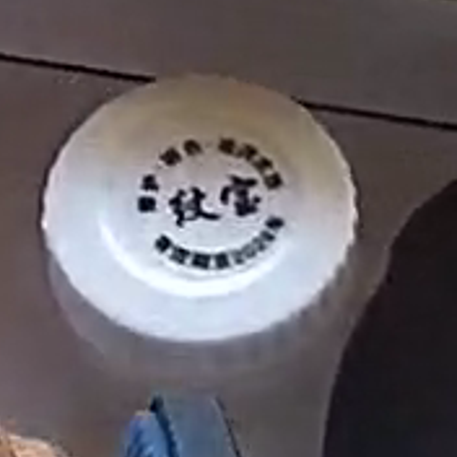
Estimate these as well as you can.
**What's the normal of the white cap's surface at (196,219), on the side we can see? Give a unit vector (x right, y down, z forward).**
[0.00, -0.50, -0.87]

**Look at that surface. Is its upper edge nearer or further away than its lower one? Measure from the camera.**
further away

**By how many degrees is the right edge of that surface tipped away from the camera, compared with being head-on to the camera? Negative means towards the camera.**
-1

